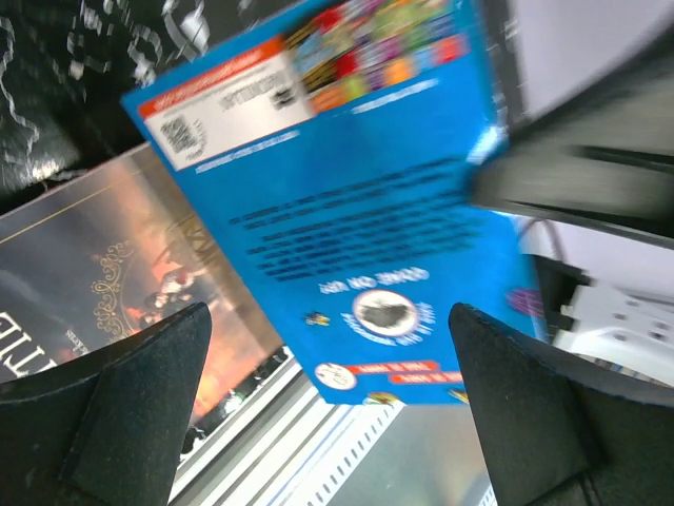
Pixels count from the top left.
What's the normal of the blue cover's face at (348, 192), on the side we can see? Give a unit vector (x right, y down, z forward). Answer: (-0.20, 0.60, -0.77)
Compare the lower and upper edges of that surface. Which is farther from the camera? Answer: Lower.
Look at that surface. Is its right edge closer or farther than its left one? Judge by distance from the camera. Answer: Closer.
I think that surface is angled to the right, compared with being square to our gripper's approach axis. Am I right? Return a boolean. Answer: False
